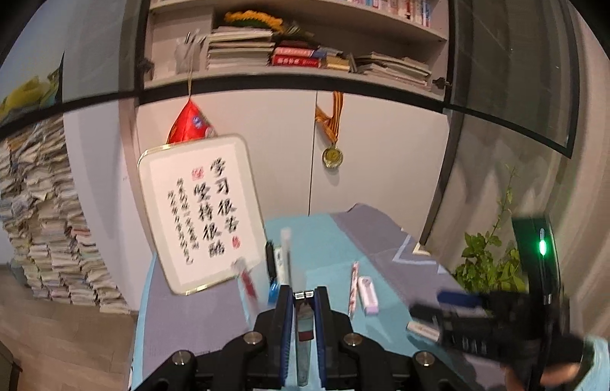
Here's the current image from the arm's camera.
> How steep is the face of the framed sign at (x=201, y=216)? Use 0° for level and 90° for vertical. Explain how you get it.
Normal (right, down, forward): x=0.54, y=-0.06, z=-0.84
Up: x=0.05, y=-0.91, z=-0.42
Result: 64 degrees.
